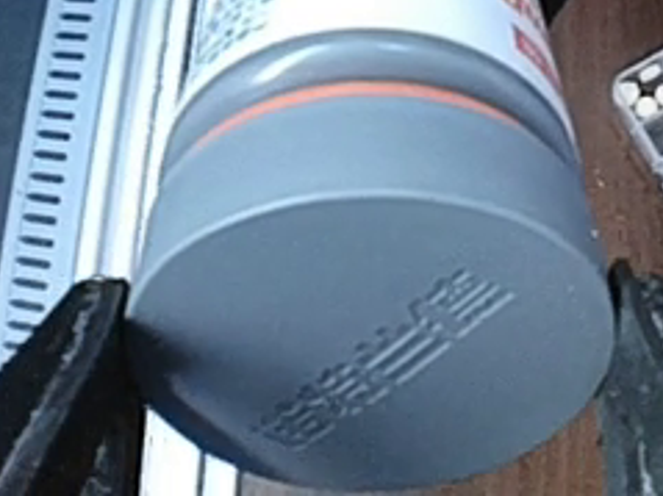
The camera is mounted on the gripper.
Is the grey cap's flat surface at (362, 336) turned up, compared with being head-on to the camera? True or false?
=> False.
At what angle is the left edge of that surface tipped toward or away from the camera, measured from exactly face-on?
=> Toward by 2 deg.
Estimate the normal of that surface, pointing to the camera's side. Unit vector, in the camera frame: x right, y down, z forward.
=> x=-0.01, y=0.65, z=-0.76
